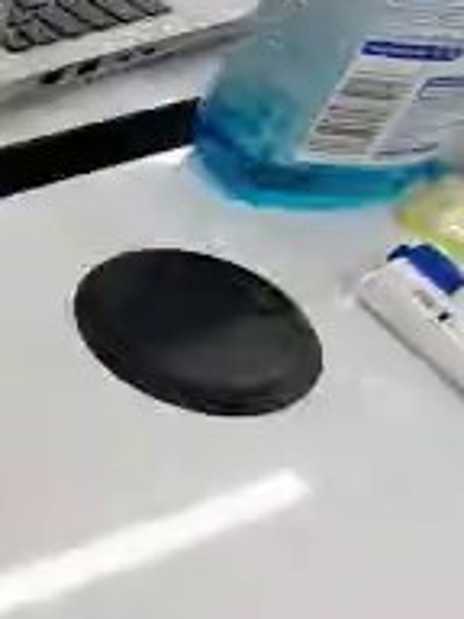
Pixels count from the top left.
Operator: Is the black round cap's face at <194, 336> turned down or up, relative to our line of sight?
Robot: Up.
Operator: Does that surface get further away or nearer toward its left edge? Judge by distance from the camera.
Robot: Nearer.
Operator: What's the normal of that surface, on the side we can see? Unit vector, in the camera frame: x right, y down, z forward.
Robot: (0.44, -0.71, -0.55)
